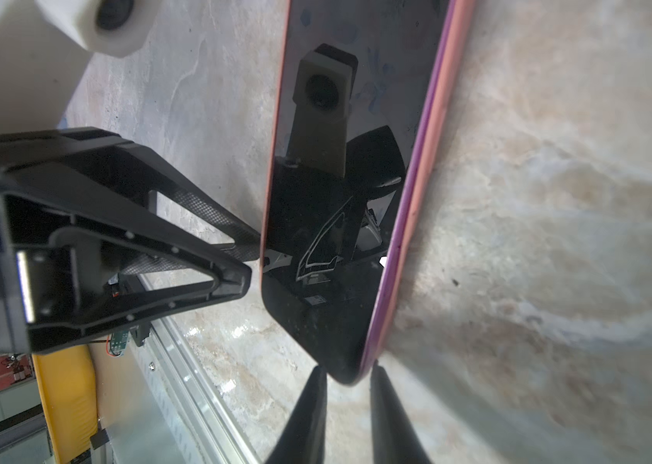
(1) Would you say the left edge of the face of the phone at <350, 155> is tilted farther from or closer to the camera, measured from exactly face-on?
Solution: Farther
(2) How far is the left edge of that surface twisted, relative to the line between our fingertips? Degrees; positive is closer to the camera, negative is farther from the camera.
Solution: -35
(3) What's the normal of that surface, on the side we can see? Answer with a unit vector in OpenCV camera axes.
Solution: (-0.63, 0.12, -0.77)
